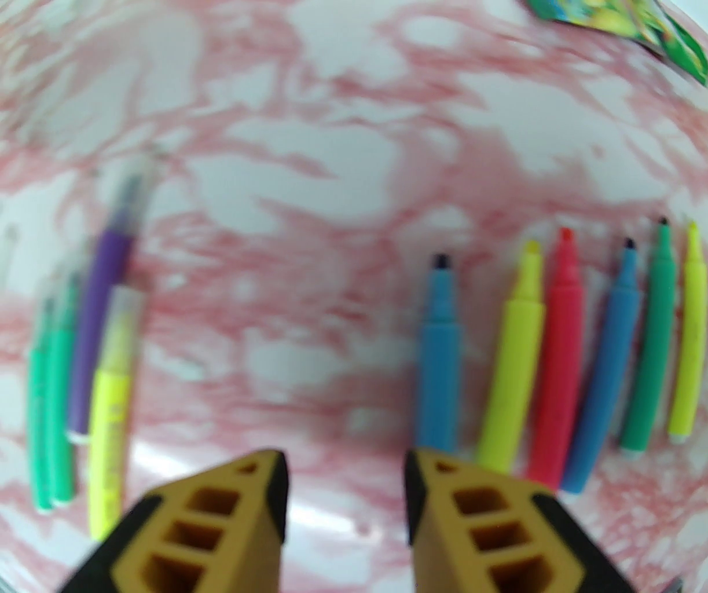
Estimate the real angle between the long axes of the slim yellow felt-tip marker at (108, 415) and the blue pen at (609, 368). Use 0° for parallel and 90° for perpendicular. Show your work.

Ends: upper (130, 287); lower (104, 541)
Axis, lower to upper (right, down, forward): (0.23, -0.97, 0.10)
Other ends: upper (629, 238); lower (568, 491)
Other axis, lower to upper: (0.29, -0.95, 0.09)
Result: 4 deg.

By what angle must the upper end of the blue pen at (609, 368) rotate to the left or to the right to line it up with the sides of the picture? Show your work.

Ends: upper (629, 238); lower (568, 491)
Result: Turn it 14 deg left.

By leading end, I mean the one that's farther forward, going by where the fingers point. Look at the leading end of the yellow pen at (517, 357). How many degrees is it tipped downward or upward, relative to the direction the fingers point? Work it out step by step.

Ends: upper (533, 240); lower (489, 470)
Axis, lower to upper (right, down, forward): (0.20, -0.97, 0.10)
Fingers: (-0.02, -0.49, 0.87)
Result: 54 deg up.

